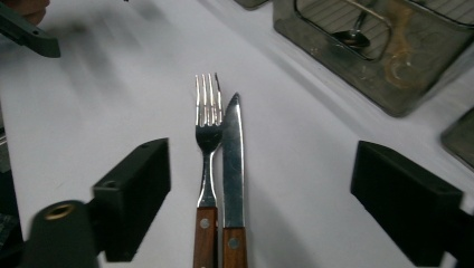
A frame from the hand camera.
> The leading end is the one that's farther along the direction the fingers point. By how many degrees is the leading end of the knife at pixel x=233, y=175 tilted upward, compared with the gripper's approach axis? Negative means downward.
39
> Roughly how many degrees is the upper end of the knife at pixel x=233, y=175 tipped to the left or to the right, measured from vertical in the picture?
1° left
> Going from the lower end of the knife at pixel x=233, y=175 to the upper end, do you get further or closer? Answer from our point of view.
further
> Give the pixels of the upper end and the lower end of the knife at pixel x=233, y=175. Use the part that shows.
x=232, y=93 and x=234, y=267
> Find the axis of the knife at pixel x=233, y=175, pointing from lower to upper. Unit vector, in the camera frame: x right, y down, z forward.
x=-0.02, y=-0.83, z=0.55
